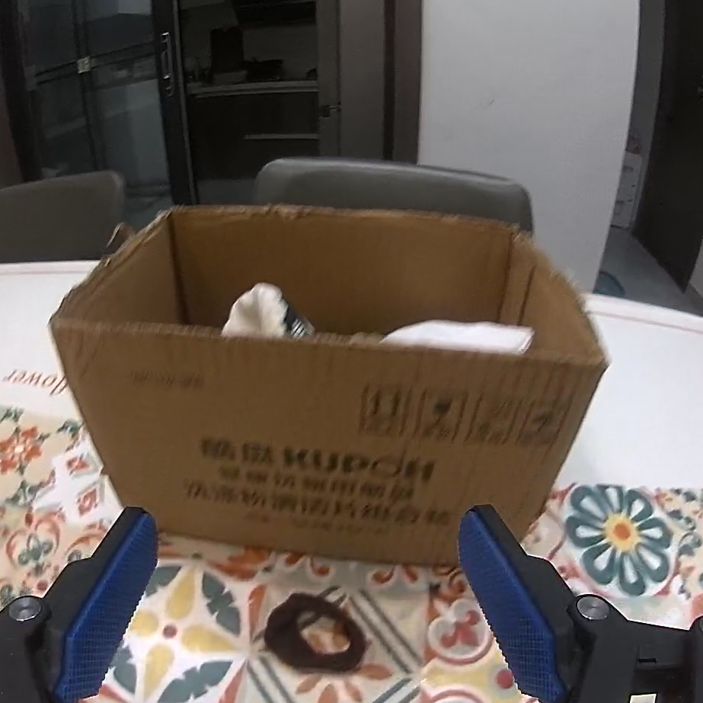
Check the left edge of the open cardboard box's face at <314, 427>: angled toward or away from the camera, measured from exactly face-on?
away from the camera
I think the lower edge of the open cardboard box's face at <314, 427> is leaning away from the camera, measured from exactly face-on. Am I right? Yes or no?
yes
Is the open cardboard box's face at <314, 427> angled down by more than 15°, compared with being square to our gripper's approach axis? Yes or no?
yes
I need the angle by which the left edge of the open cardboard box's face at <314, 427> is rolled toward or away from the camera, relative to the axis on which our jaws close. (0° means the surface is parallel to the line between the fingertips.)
9° away from the camera
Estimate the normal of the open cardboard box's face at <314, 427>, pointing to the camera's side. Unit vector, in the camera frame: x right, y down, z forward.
x=-0.09, y=0.58, z=-0.81
